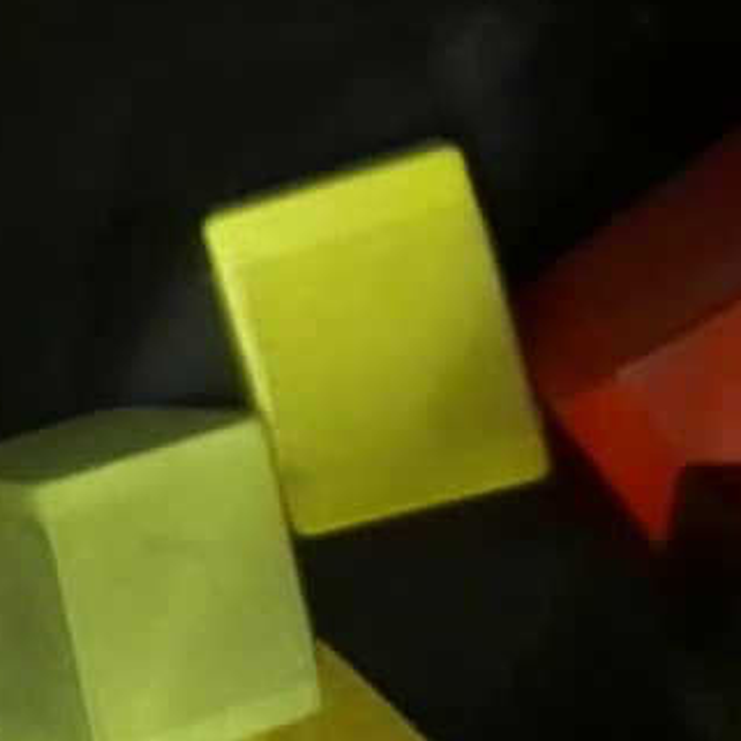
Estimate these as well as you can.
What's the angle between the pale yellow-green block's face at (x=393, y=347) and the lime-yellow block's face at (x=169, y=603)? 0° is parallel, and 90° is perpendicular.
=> 29°
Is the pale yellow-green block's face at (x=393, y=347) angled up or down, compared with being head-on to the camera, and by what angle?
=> 7° down
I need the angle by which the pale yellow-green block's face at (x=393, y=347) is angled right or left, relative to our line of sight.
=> 5° right
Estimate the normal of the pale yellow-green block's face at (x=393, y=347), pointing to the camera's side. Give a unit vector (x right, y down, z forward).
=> (0.08, 0.14, -0.99)
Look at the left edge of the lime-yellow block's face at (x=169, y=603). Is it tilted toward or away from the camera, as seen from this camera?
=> Toward
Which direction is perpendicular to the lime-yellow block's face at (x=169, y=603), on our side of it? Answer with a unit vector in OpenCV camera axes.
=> (0.54, 0.01, -0.84)
